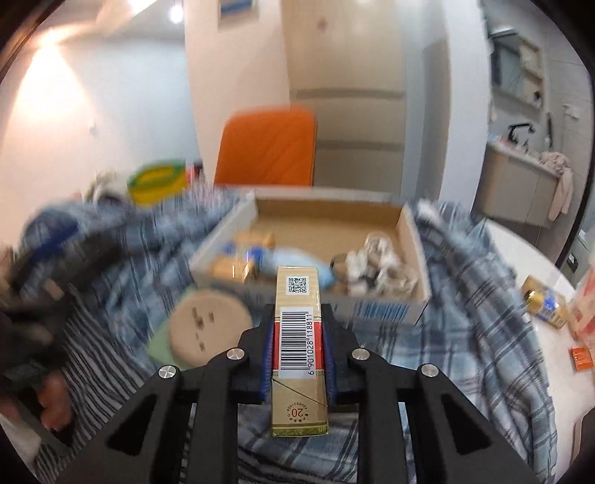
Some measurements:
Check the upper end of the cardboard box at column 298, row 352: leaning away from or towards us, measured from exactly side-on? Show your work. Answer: Ends: upper column 296, row 266; lower column 300, row 436
Axis, lower to upper (right, down, forward): (-0.02, -0.69, 0.73)
Result: away from us
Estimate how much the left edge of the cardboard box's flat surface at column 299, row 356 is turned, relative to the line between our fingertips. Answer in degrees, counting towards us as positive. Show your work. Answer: Normal (right, down, forward): (0.01, -0.73, -0.69)
Line between the fingertips: (1.00, 0.00, 0.00)
Result: 0
